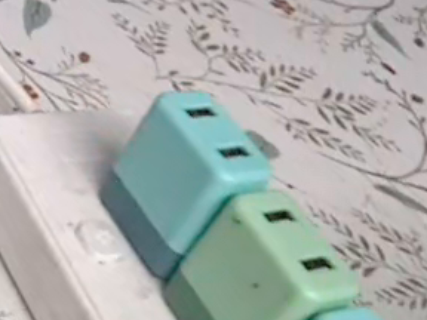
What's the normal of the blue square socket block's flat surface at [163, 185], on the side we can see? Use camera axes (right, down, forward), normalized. [-0.65, 0.07, -0.76]
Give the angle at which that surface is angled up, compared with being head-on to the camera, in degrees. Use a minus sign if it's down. -7
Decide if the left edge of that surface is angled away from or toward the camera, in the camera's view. Away from the camera.
